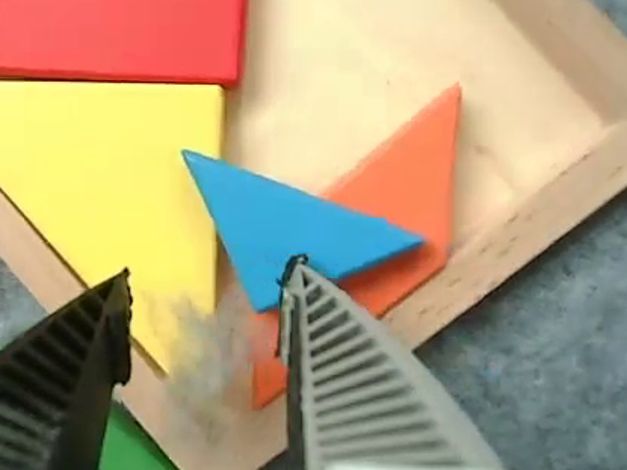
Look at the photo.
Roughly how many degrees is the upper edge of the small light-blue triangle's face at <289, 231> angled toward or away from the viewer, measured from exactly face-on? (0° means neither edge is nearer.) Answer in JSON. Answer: {"direction": "toward", "degrees": 4}
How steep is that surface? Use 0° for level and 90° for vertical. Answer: 4 degrees.
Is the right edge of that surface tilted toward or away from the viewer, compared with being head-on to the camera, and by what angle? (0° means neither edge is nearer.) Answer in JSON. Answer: {"direction": "away", "degrees": 2}
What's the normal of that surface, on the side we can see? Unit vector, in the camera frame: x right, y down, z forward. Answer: x=0.07, y=0.07, z=-1.00
